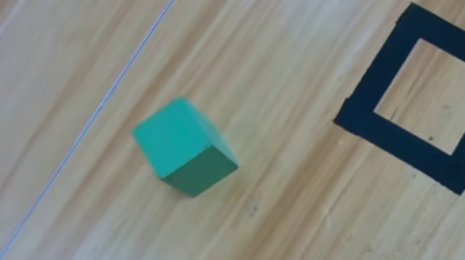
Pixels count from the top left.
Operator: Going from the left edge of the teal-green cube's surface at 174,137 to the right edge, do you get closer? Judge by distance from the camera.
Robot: Yes.
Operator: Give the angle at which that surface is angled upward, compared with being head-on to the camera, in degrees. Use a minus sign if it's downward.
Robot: 24
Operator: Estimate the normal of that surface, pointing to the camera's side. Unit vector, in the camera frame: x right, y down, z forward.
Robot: [-0.39, -0.38, -0.84]
